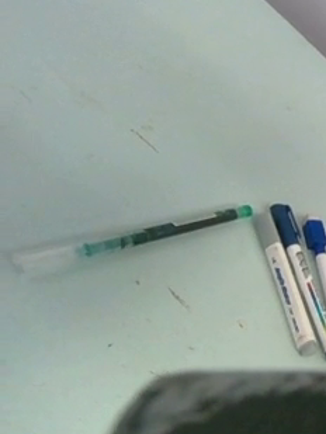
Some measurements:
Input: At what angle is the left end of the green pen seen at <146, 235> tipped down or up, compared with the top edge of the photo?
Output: Down by 13°.
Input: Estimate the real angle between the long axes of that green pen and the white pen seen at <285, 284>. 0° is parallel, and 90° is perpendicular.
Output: 73°.
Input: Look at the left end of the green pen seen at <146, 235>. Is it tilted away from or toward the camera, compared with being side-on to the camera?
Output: Toward.
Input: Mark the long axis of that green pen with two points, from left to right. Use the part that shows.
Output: <15, 266> and <252, 209>
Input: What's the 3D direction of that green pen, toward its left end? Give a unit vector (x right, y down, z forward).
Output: (-0.87, 0.23, -0.44)
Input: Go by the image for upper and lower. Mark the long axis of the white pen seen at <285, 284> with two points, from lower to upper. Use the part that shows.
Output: <309, 354> and <261, 214>
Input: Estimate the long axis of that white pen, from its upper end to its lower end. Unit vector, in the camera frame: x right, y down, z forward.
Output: (0.17, 0.78, -0.60)
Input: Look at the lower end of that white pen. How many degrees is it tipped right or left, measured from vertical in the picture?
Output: Right by 19°.
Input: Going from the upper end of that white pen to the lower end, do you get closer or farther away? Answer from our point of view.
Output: Closer.
